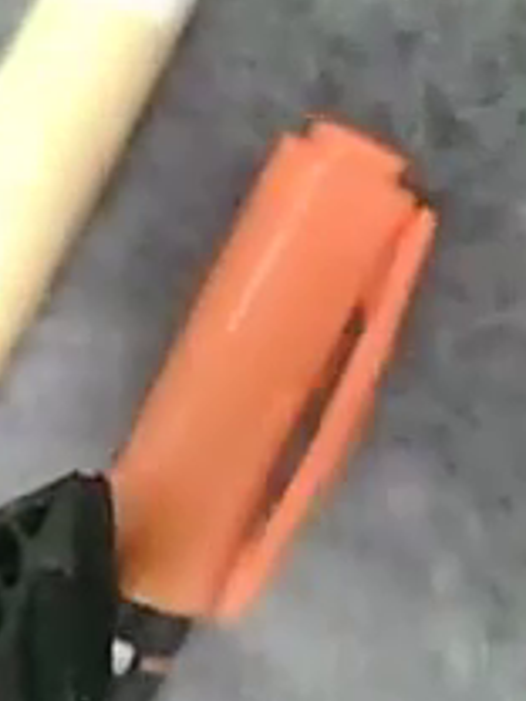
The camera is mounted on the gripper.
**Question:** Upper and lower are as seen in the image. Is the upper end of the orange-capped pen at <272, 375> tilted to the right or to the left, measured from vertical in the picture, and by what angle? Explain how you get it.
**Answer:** Ends: upper <387, 144>; lower <155, 610>
Result: 26 deg right

